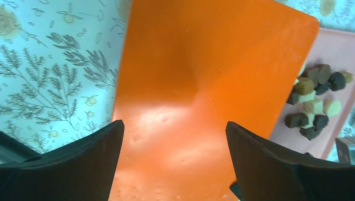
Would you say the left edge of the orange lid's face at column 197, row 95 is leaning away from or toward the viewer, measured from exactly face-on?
Toward the viewer.

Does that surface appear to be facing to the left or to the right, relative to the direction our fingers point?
To the right.

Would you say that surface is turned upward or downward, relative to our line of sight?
Downward.

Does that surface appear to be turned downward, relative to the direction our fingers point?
No.

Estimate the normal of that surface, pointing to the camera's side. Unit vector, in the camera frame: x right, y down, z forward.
(0.20, 0.35, -0.92)

